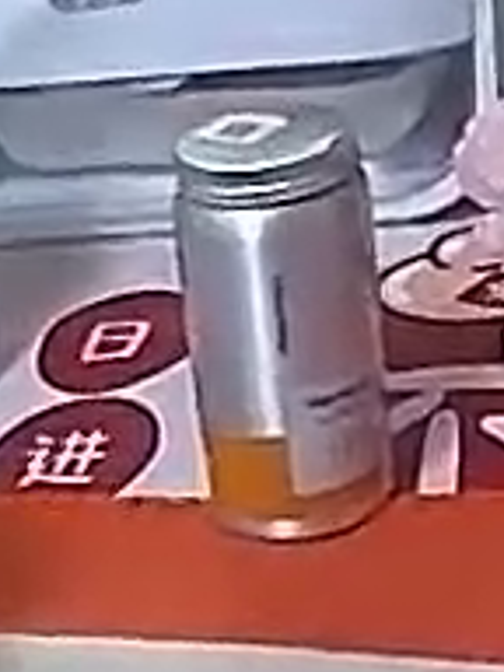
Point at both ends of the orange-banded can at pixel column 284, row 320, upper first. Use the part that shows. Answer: column 264, row 105 and column 307, row 536
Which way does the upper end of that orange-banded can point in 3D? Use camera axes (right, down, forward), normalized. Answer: x=-0.12, y=-0.93, z=-0.36
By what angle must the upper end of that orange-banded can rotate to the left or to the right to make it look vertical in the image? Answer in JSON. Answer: {"turn": "right", "degrees": 6}
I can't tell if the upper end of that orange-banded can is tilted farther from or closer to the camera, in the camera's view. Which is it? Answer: closer
